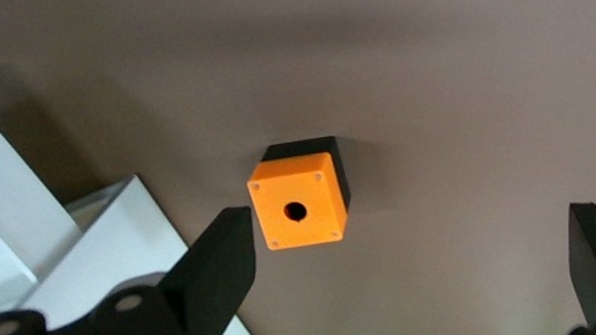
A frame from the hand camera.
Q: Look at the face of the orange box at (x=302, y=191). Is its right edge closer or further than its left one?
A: closer
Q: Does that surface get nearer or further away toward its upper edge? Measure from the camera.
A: nearer
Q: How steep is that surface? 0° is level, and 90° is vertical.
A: 1°
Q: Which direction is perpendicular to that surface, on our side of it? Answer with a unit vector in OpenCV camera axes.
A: x=-0.21, y=0.54, z=-0.81
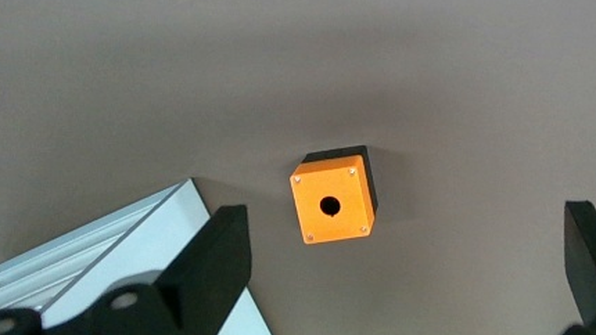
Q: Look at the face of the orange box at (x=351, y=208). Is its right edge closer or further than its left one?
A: closer
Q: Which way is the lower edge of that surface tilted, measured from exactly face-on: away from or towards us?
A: away from us
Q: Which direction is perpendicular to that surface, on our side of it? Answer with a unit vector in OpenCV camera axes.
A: x=-0.26, y=0.38, z=-0.89
